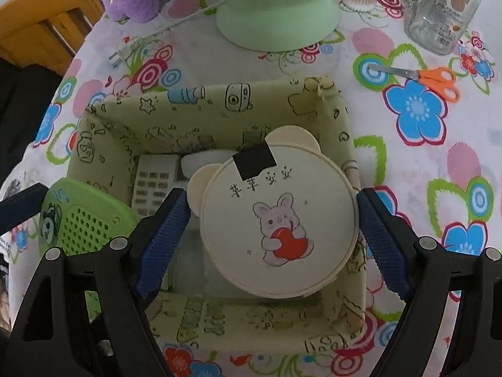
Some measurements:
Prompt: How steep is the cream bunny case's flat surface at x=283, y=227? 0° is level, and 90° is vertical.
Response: 6°

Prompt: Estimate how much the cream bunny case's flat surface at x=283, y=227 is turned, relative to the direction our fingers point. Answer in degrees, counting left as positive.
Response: 1

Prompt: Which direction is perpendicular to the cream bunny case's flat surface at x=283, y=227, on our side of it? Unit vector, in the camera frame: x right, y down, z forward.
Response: x=-0.09, y=-0.13, z=-0.99

